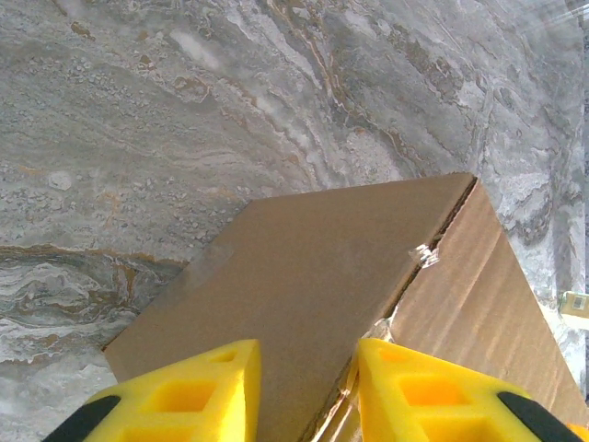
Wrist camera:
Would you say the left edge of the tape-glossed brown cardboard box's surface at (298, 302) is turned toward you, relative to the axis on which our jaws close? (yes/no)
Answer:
No
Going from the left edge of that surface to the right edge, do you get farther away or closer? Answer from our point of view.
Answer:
Closer
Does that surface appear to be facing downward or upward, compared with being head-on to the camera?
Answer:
Up
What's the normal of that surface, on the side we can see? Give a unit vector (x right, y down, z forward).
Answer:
(-0.56, -0.75, -0.36)
